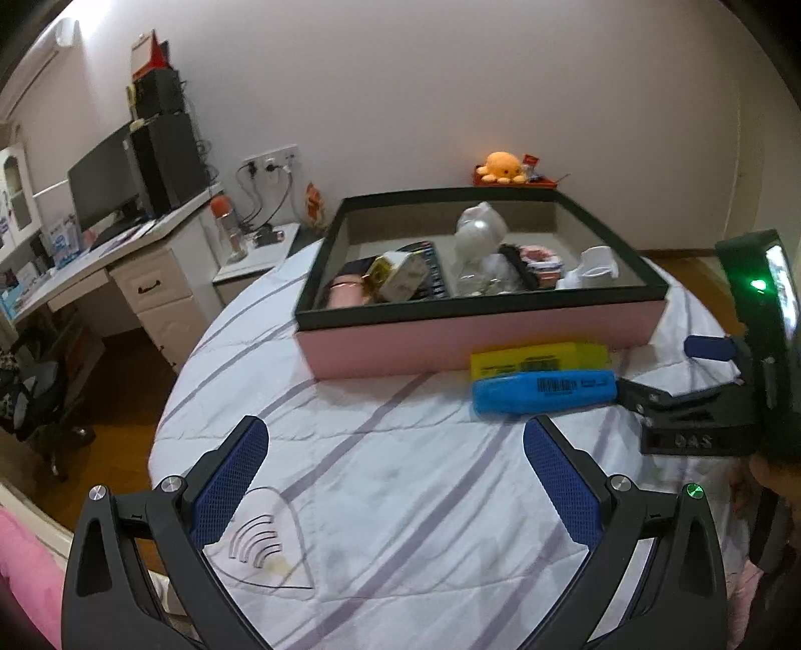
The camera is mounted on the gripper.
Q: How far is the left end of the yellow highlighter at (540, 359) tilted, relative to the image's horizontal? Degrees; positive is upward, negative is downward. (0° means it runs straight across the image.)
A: -5
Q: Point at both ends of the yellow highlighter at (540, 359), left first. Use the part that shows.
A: (469, 364) and (611, 352)
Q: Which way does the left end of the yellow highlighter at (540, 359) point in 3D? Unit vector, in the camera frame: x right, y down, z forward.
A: [-0.99, 0.06, 0.10]
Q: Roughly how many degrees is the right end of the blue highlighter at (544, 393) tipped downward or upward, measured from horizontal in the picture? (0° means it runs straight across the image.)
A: Up by 4 degrees
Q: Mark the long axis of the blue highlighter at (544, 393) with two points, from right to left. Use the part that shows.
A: (616, 386) and (471, 396)
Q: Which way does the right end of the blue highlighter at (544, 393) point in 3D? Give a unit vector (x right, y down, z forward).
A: [1.00, -0.02, -0.09]
